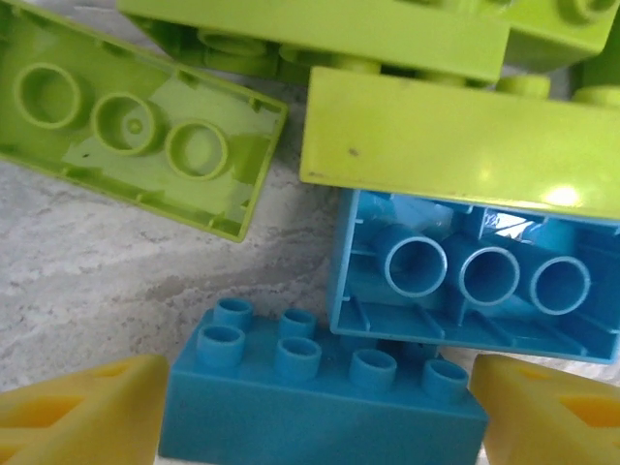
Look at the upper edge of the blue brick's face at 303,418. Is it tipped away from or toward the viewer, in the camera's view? Toward.
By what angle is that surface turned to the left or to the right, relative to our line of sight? Right by 2 degrees.
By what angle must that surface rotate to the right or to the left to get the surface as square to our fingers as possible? Turn it left by 4 degrees.
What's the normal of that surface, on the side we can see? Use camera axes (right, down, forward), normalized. x=0.04, y=0.14, z=-0.99
